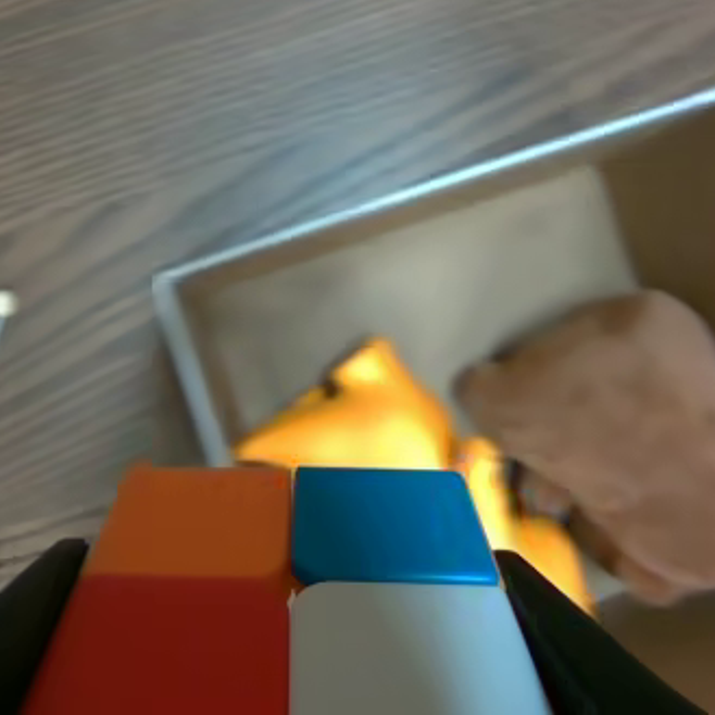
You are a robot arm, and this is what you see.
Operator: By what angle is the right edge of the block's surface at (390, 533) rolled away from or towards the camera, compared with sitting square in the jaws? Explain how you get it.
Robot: Normal (right, down, forward): (0.08, -0.89, -0.44)
Line between the fingertips: (1.00, 0.01, 0.09)
Result: 2 degrees away
